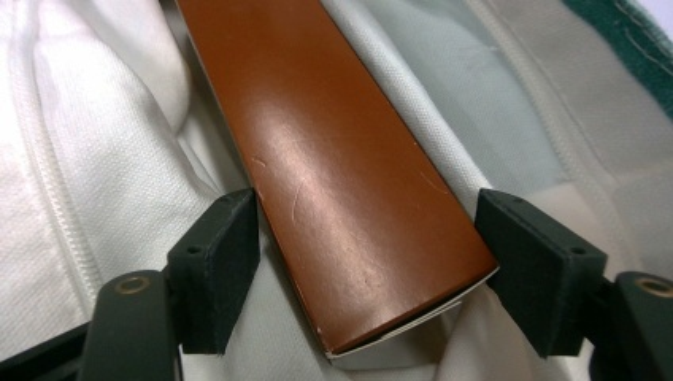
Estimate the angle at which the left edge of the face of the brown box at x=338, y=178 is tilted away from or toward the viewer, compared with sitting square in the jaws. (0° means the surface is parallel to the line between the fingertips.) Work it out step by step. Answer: Normal (right, down, forward): x=0.03, y=-0.40, z=-0.91
Line between the fingertips: x=1.00, y=0.01, z=0.01
Result: Toward the viewer by 1 degree
